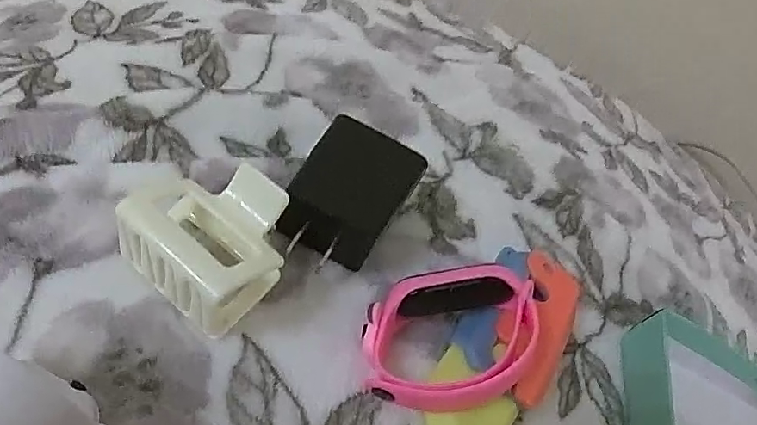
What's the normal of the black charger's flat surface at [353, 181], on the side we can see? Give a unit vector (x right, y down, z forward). (0.27, -0.55, -0.79)
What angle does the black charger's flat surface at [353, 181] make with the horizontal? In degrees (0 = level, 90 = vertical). 7°
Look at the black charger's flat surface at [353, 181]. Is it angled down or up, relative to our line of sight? up
